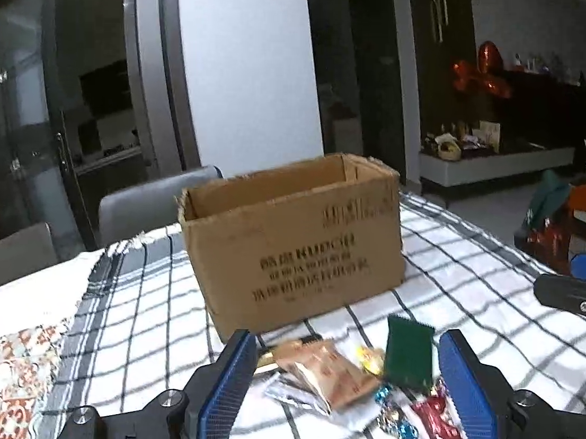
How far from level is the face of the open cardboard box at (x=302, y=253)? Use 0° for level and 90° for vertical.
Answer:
88°
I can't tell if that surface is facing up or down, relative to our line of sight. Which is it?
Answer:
Down
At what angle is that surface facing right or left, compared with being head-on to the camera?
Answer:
Right by 19°
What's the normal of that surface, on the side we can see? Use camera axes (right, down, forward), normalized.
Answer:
(0.26, 0.34, -0.90)
